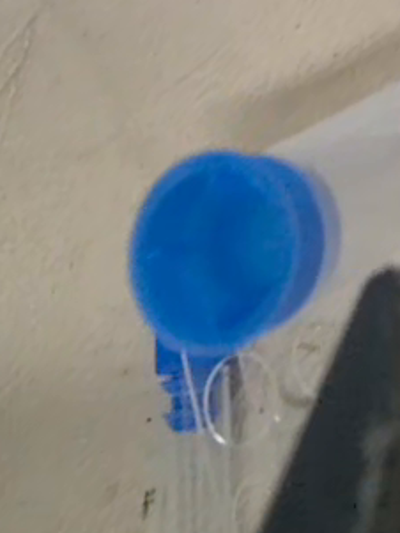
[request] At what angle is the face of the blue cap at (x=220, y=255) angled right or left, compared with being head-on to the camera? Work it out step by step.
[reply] Normal (right, down, forward): [-0.34, -0.01, -0.94]
Result: Left by 19°.
